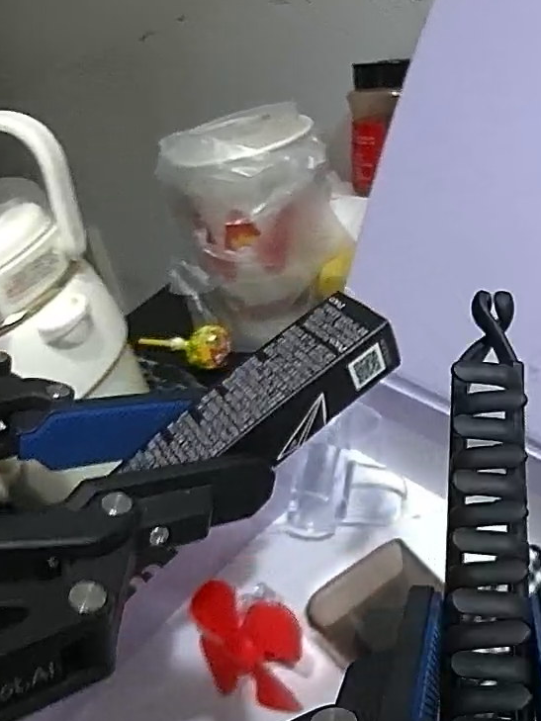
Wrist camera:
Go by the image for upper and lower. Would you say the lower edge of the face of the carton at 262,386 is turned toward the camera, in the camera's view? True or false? True
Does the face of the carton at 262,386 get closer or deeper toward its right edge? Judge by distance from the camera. Closer
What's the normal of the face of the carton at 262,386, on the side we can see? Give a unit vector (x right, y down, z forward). [-0.37, -0.68, -0.64]
